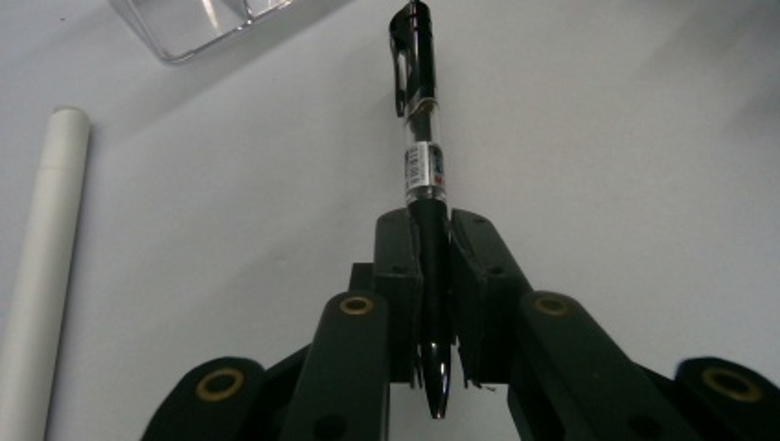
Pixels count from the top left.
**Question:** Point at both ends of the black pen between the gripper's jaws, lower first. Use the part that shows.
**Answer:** (443, 417) and (412, 2)

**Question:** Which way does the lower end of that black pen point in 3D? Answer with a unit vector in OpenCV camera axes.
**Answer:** x=0.03, y=0.91, z=-0.41

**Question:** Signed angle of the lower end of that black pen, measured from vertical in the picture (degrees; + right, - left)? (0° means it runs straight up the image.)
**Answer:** 4

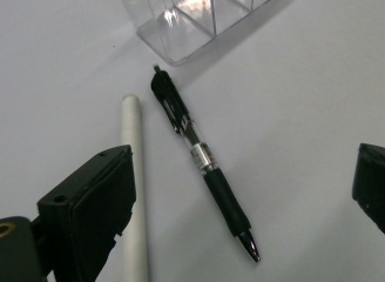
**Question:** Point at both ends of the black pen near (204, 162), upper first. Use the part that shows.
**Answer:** (153, 67) and (259, 260)

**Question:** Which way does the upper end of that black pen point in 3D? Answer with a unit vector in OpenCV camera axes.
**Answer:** x=-0.43, y=-0.79, z=0.45

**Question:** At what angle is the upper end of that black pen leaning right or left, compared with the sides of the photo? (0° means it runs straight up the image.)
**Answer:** 29 deg left

